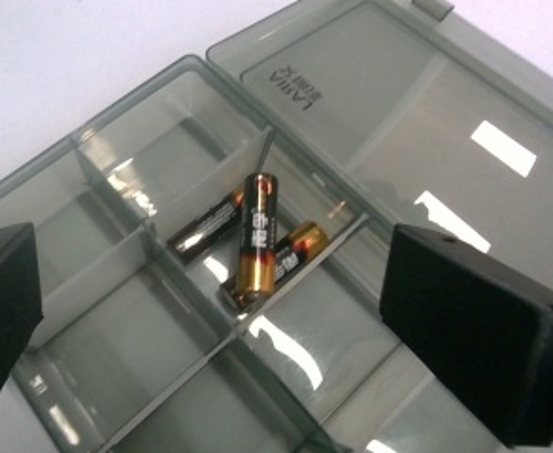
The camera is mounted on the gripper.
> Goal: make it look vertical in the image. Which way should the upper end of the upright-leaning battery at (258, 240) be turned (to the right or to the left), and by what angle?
turn it to the left by 3°
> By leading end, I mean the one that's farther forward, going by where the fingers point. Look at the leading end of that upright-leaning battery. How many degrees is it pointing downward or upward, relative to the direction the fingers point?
upward by 55°
